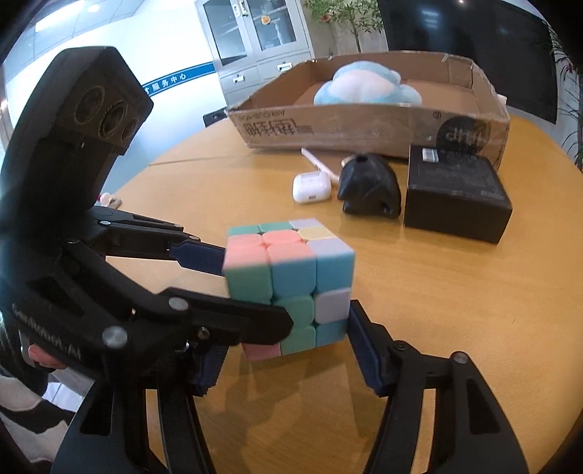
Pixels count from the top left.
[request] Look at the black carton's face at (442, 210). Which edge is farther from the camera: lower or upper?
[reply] Lower.
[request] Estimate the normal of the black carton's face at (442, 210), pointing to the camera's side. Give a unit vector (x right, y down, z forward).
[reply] x=-0.44, y=0.67, z=-0.59
